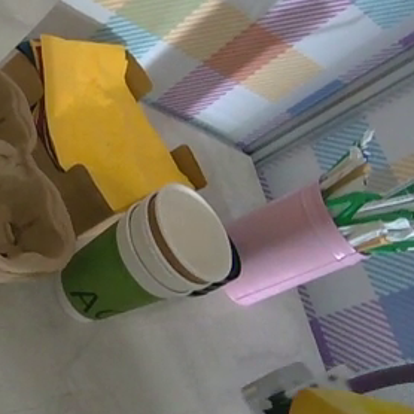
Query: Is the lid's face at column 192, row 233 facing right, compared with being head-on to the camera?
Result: yes
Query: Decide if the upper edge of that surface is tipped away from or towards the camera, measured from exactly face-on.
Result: away
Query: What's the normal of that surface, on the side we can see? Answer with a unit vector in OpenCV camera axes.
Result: [0.77, -0.44, -0.46]
